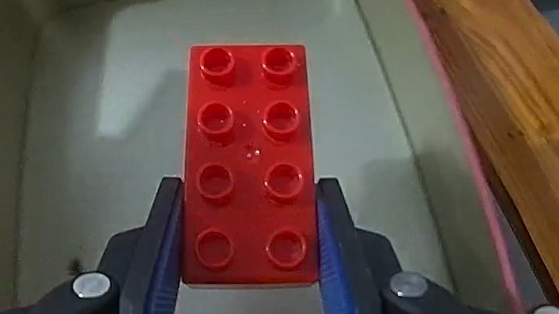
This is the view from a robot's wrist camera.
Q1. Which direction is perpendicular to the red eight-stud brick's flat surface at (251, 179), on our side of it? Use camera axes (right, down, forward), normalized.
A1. x=0.02, y=-0.33, z=-0.94

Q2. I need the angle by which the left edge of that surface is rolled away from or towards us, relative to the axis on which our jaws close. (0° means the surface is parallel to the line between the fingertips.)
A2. 2° away

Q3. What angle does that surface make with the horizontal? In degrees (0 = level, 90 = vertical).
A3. 9°

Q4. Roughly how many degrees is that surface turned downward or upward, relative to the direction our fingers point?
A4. 44° up

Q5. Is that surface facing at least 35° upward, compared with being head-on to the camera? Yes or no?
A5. No

